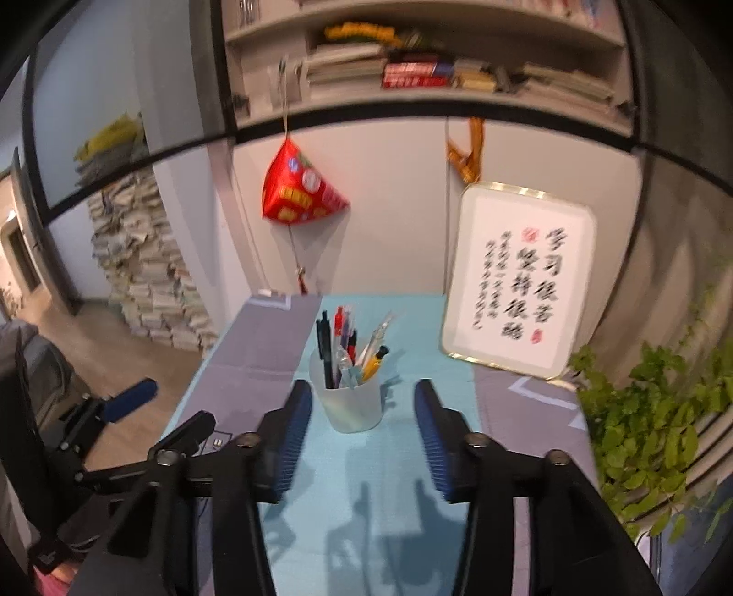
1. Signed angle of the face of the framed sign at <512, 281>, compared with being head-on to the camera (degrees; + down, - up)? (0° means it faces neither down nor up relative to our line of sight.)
6
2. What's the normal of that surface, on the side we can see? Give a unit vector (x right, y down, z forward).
x=-0.45, y=0.16, z=-0.88
